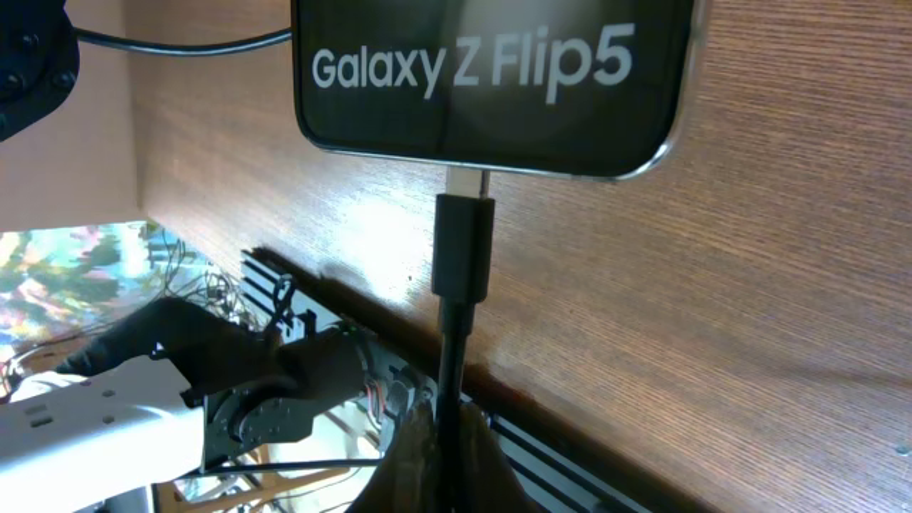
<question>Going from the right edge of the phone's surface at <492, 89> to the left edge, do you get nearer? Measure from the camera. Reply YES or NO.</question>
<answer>NO</answer>
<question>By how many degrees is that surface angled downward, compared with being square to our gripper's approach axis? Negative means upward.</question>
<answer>-10</answer>
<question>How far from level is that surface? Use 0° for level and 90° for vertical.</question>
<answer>4°</answer>
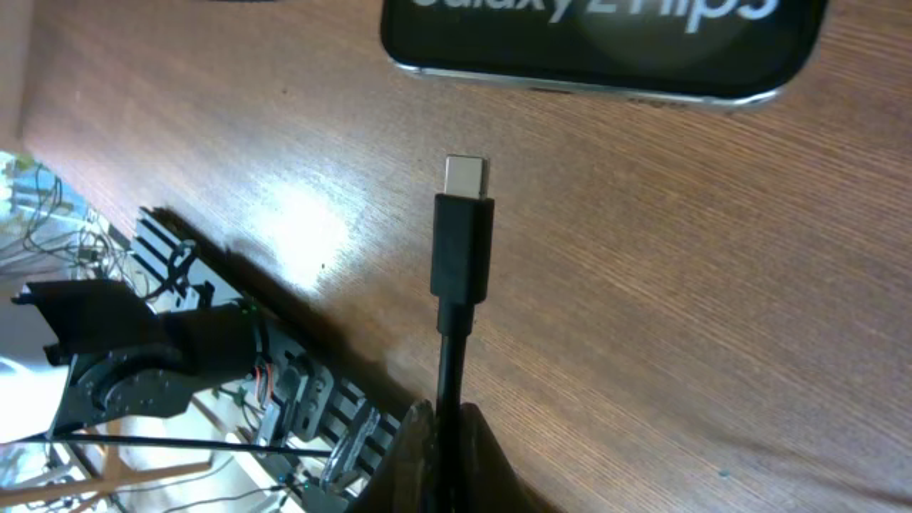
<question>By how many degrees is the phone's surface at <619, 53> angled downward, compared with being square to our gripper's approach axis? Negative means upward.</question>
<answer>-20</answer>
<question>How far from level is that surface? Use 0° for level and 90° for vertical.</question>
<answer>6°</answer>
